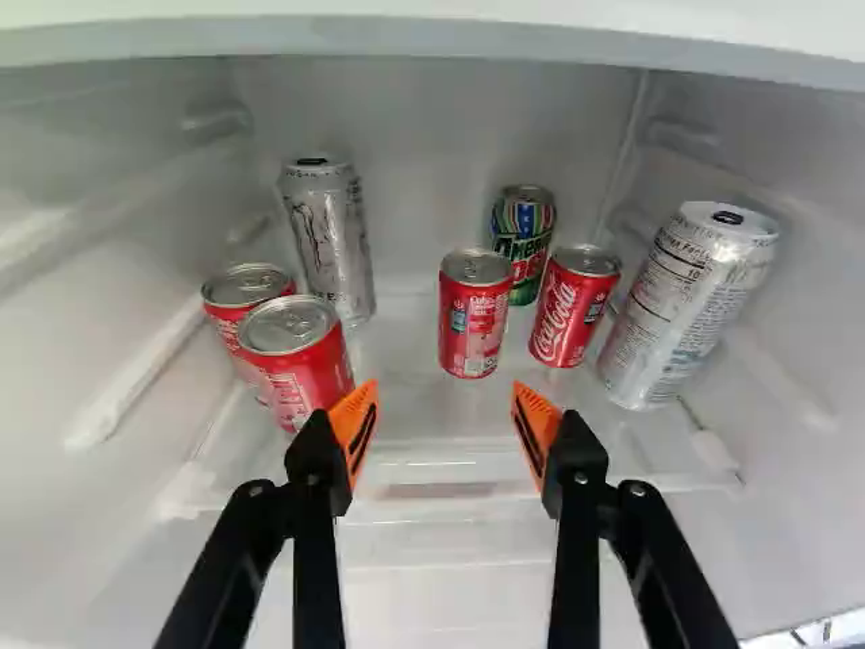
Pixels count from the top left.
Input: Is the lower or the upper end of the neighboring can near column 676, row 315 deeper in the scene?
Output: lower
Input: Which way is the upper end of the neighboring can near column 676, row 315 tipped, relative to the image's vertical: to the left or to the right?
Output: right
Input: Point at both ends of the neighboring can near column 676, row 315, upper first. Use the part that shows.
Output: column 742, row 207 and column 620, row 404
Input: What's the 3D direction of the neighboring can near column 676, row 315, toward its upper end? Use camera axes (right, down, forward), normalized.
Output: (0.04, -0.80, -0.60)
